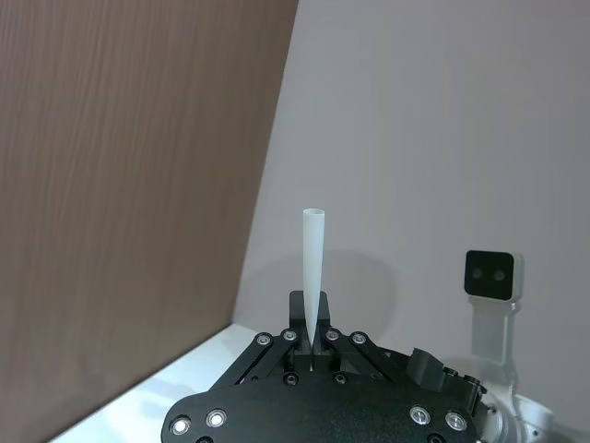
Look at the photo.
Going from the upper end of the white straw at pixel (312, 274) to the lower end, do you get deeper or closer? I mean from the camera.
deeper
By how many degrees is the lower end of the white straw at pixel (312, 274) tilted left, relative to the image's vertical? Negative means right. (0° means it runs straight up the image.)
1
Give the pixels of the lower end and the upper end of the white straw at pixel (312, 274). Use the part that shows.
(311, 343) and (314, 208)
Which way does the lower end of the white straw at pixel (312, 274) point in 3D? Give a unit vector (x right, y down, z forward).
(-0.01, 0.98, 0.21)
